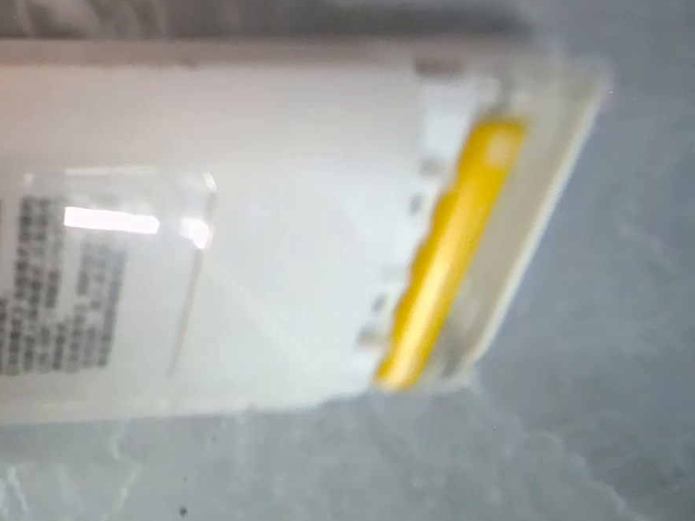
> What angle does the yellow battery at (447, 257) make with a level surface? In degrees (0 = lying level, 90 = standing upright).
1 deg
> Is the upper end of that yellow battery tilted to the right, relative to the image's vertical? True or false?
true
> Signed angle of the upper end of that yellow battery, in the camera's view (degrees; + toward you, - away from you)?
22
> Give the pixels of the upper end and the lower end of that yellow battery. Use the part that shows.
(504, 117) and (391, 391)
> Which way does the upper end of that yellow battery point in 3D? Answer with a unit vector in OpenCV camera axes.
x=0.30, y=-0.86, z=-0.41
